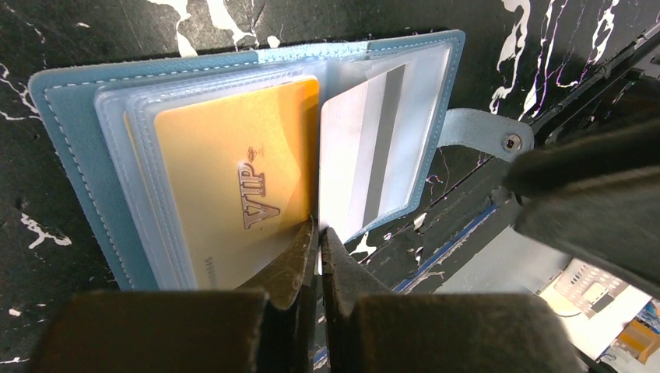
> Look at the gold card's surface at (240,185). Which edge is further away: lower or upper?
lower
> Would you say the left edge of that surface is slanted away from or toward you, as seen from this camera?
toward
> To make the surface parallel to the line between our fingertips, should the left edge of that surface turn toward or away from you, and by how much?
turn it away from me by 34°
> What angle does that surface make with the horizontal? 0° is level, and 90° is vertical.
3°
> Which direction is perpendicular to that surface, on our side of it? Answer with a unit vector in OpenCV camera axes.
(0.58, 0.46, -0.68)
